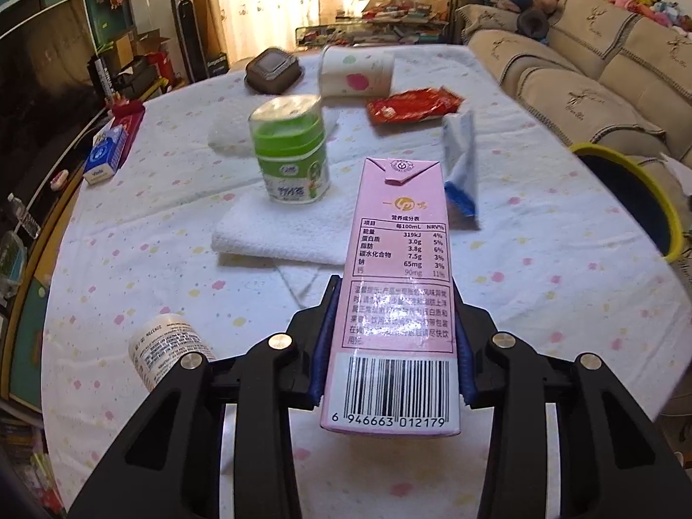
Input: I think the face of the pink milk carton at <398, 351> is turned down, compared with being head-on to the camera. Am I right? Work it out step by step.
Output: Normal (right, down, forward): x=-0.08, y=-0.64, z=-0.76
Result: nope
